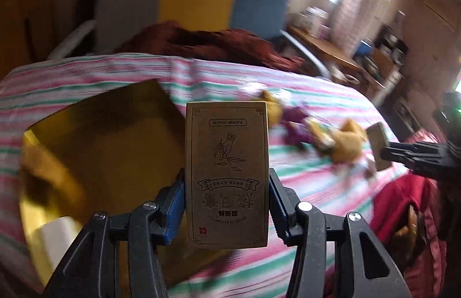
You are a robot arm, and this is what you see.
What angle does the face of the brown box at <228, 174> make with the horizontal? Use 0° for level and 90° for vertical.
32 degrees.

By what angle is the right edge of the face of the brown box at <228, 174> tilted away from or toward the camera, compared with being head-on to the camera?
3 degrees toward.

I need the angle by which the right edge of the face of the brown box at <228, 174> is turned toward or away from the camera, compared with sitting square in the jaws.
4 degrees toward.

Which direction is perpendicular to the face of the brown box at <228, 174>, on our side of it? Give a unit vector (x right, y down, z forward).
[-0.03, -0.14, -0.99]

